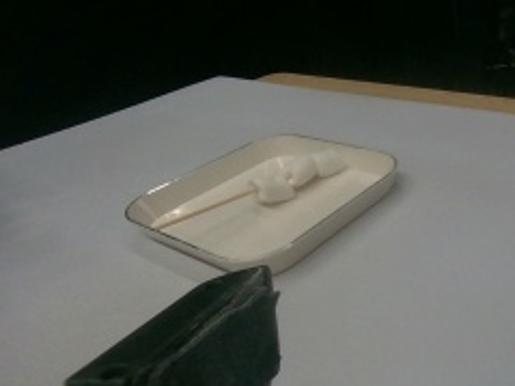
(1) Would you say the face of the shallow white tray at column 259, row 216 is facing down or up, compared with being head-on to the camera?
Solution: Up.
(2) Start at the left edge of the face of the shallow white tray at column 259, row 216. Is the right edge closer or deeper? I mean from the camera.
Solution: Closer.
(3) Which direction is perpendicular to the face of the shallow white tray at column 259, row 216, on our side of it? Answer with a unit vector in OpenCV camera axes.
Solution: (-0.28, -0.86, -0.42)
